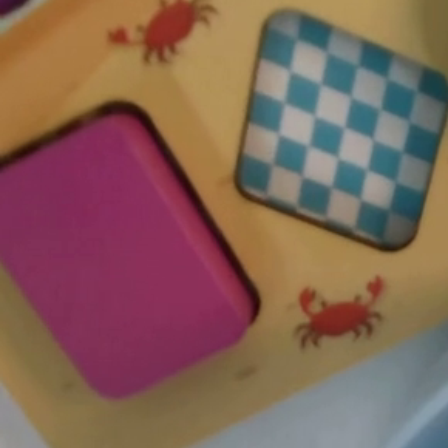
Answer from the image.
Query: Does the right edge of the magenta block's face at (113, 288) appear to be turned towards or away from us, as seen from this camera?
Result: towards us
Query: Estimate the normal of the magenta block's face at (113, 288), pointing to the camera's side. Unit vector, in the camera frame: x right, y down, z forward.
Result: (-0.20, 0.19, -0.96)
